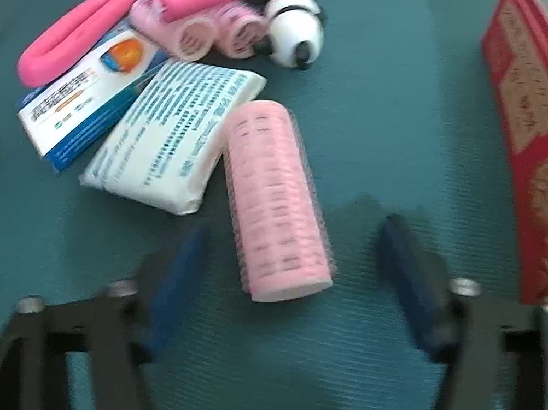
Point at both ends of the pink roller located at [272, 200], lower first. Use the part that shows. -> [292, 298] and [254, 101]
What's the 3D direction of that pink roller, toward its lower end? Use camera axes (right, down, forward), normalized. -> [0.17, 0.90, -0.41]
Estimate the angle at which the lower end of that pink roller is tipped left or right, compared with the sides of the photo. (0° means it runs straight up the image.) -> Right by 11°
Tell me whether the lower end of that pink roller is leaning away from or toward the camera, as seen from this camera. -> Toward the camera
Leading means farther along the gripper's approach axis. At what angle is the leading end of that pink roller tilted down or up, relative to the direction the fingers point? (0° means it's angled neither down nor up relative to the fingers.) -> Up by 39°
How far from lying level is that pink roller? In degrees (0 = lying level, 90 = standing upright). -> 1°
